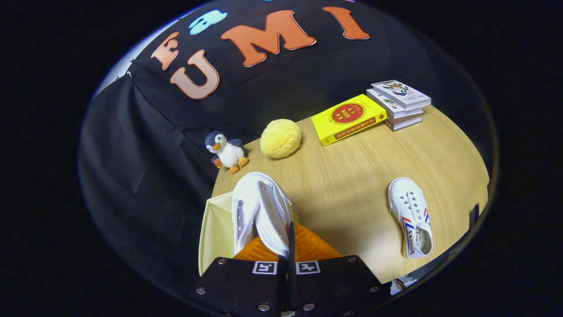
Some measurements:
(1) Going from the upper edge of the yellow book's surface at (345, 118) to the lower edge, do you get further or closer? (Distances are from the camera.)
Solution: Closer.
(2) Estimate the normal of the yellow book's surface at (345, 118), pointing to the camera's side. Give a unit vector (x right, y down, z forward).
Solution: [-0.59, -0.54, -0.61]
